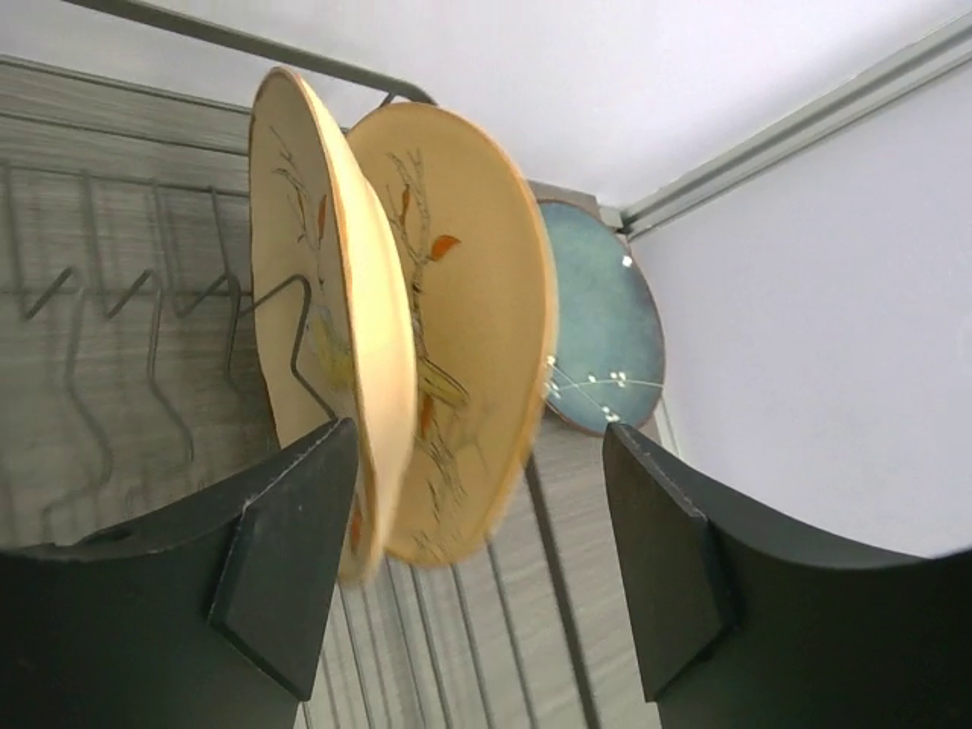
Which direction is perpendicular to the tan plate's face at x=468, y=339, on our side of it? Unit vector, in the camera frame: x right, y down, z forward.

[-0.73, 0.04, -0.68]

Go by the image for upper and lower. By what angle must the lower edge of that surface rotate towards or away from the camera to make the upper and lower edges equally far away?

turn it 1 degree towards the camera

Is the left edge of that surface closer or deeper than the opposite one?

deeper

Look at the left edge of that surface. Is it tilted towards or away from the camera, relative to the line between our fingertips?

away

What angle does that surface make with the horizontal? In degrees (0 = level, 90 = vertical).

88 degrees

